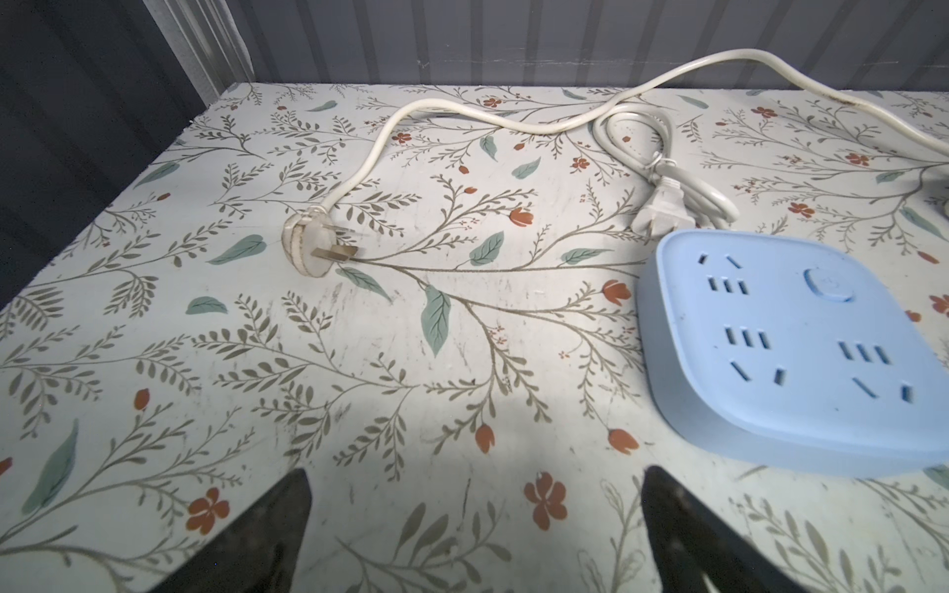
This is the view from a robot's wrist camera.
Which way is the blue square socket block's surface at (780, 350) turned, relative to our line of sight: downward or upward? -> up
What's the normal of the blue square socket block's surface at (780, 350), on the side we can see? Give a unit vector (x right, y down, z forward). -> (-0.02, -0.59, -0.80)
